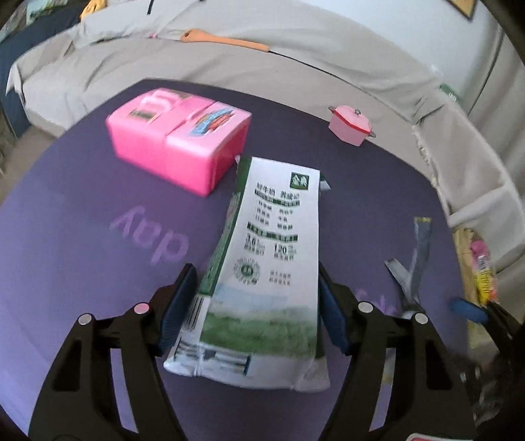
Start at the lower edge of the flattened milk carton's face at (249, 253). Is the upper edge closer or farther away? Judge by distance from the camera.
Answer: Farther away
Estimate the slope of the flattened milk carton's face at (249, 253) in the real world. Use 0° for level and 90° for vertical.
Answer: 8 deg
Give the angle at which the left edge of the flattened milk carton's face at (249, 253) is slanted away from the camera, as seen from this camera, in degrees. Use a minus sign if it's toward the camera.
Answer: -4
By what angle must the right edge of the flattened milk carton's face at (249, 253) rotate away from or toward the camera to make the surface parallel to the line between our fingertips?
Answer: Turn it 3 deg toward the camera
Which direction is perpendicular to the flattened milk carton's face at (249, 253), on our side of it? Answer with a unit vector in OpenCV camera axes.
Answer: (0.11, -0.58, -0.81)
